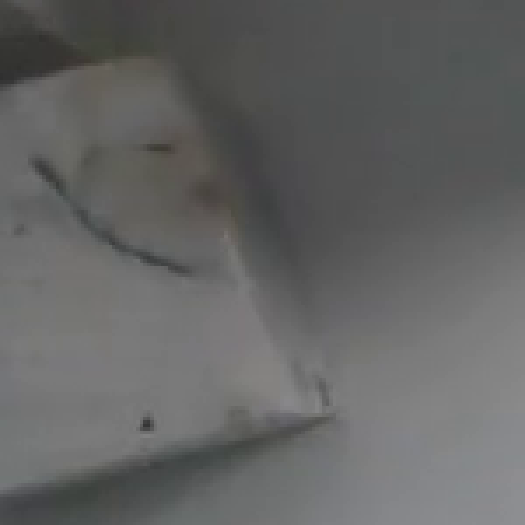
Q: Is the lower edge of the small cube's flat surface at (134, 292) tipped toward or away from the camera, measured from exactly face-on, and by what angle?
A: Toward by 4 deg.
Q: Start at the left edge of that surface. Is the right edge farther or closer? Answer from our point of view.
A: Closer.
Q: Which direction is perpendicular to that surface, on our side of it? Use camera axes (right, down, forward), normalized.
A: [-0.16, -0.08, -0.98]
